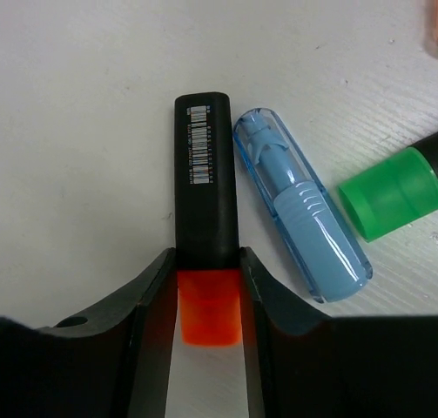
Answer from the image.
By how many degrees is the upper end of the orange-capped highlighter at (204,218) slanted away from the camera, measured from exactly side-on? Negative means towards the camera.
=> 1
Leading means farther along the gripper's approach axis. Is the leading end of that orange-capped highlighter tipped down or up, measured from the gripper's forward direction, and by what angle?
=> 38° up
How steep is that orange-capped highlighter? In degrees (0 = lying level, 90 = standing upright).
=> 2°
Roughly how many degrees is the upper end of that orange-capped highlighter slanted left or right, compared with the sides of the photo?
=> 2° left
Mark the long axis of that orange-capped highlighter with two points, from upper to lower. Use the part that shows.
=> (200,93) and (209,346)
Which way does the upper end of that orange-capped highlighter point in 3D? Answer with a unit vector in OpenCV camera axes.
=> [-0.04, -1.00, 0.05]
